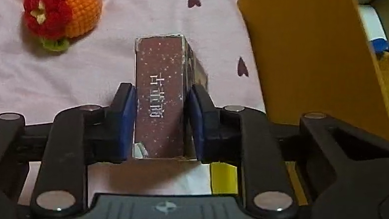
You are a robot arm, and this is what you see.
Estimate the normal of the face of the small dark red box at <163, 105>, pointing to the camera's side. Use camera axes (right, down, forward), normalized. [0.00, -0.18, -0.98]
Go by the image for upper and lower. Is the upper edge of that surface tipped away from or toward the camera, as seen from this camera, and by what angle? Away from the camera by 11°.
